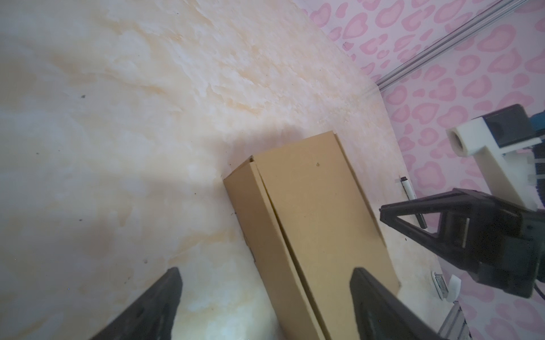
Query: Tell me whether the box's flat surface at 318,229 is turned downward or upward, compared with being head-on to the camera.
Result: upward
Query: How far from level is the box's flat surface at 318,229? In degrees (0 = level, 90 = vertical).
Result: 2°
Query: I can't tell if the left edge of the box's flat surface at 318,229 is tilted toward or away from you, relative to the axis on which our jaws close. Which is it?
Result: toward me
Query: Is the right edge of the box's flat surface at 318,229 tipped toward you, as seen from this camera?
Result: no
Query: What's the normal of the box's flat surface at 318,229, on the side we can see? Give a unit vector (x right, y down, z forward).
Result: (0.63, -0.33, -0.71)
